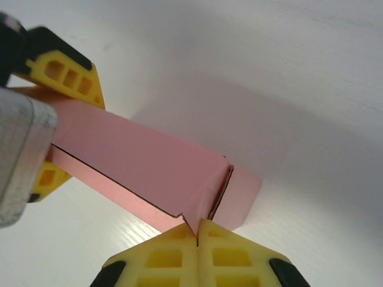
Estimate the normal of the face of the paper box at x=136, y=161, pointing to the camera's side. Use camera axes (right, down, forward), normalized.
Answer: x=-0.04, y=-0.72, z=-0.69
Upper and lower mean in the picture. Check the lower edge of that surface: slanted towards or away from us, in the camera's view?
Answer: towards
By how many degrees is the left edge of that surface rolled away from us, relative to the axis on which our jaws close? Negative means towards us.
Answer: 1
